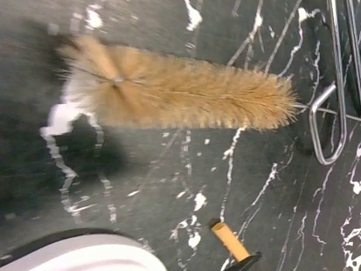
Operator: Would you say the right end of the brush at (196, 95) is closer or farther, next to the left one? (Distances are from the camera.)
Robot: Farther.
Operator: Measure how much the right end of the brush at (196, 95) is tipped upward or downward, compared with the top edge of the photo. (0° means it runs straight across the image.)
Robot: 5° downward.
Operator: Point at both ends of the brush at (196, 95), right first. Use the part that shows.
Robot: (303, 105) and (61, 82)
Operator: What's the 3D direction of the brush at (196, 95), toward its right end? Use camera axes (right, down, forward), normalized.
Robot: [0.85, -0.04, 0.52]
